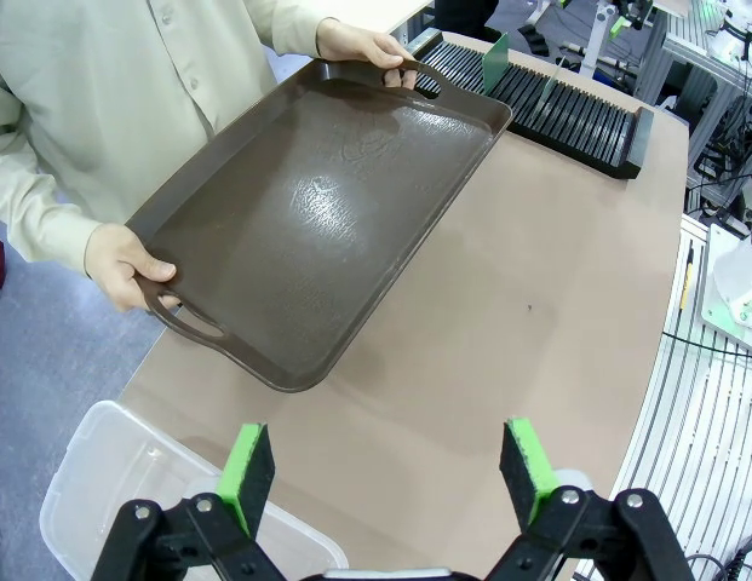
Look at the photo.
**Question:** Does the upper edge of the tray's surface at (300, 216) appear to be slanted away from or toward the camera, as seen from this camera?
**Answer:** away

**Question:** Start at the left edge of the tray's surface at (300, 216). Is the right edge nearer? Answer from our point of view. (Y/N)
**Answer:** Y

